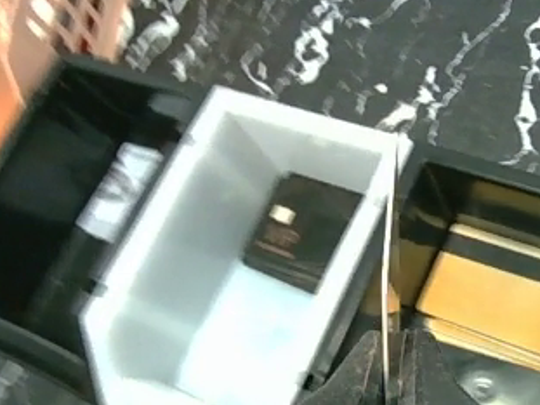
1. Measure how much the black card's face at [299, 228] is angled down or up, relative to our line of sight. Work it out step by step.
Normal (right, down, forward): x=-0.46, y=-0.34, z=-0.82
Result: 20 deg up
